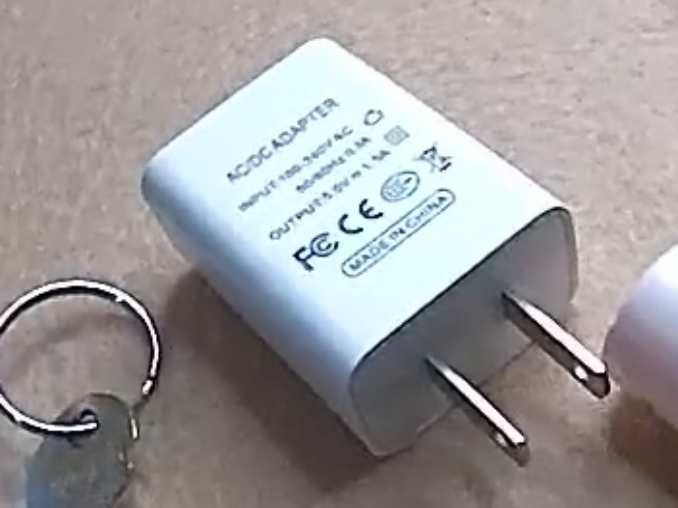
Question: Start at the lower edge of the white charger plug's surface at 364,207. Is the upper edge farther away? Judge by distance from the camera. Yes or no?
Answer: Yes

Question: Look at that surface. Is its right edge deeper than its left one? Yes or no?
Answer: No

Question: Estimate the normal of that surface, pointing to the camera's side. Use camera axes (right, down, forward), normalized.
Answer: (-0.25, -0.58, -0.78)

